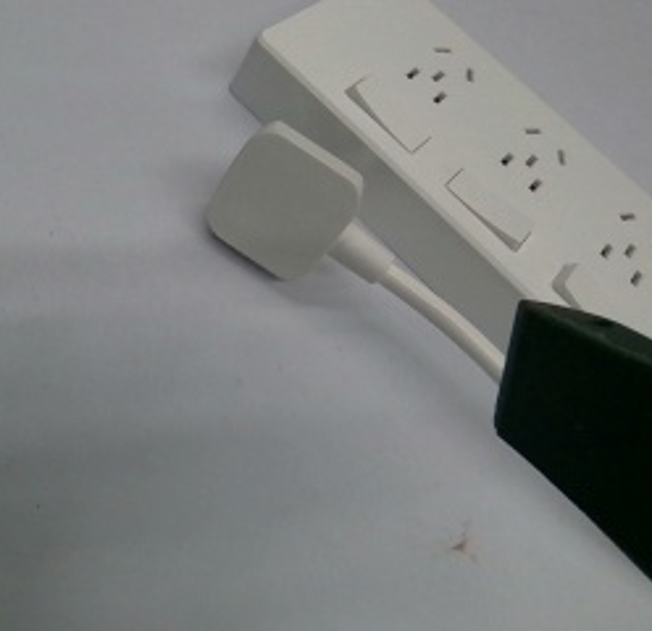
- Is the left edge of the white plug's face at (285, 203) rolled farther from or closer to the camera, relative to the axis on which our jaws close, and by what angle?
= farther from the camera by 18°
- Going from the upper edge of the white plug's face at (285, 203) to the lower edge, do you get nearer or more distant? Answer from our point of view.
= more distant
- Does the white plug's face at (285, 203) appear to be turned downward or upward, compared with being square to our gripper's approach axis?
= downward
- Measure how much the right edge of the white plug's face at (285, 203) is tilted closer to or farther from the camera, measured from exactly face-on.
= closer to the camera by 10°
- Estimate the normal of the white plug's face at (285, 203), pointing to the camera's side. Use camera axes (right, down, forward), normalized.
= [-0.11, 0.49, -0.86]
